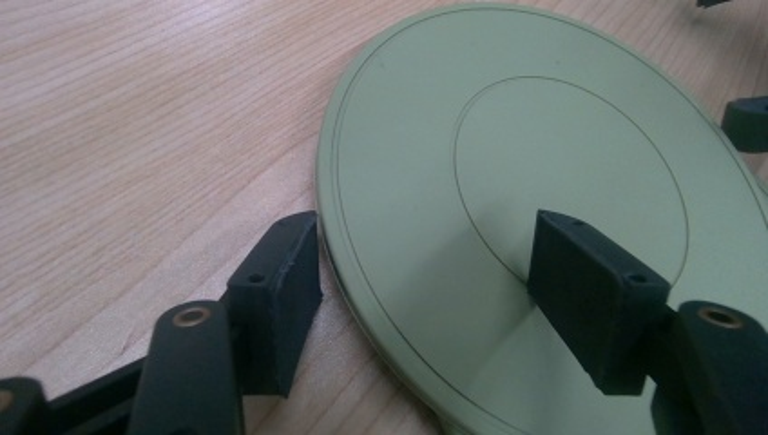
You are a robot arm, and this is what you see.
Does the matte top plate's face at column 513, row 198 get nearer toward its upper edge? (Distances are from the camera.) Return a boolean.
false
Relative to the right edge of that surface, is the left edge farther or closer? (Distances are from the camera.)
closer
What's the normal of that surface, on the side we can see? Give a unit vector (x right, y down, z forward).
[0.21, -0.38, -0.90]
